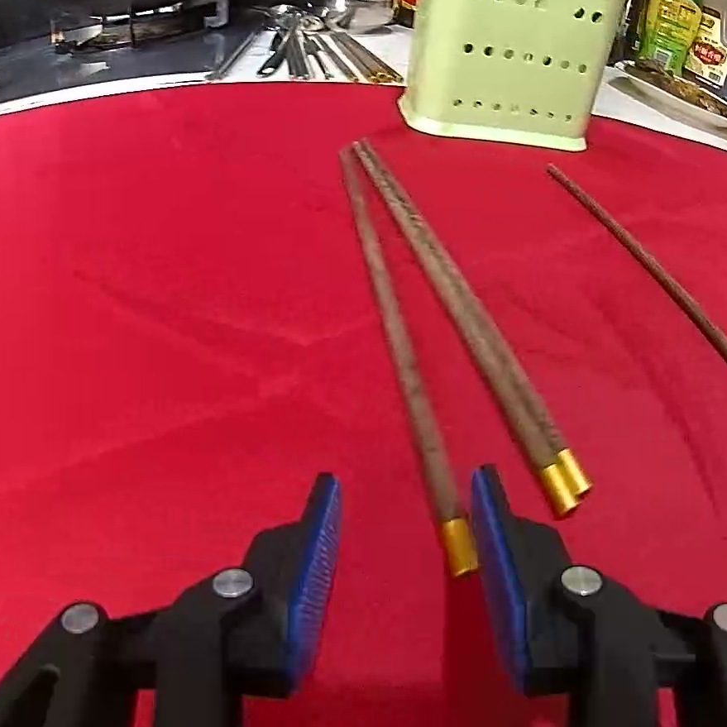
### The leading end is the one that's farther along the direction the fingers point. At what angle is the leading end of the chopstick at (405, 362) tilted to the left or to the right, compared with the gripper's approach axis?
Left by 15 degrees

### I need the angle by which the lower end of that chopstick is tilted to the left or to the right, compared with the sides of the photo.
Right by 17 degrees

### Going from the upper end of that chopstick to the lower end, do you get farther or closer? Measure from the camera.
Closer

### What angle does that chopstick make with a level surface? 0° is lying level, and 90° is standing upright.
1 degree

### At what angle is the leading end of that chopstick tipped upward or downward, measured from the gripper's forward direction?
Up by 34 degrees

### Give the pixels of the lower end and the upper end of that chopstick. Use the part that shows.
(468, 573) and (341, 150)

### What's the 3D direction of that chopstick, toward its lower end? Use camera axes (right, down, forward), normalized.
x=0.17, y=0.74, z=-0.66

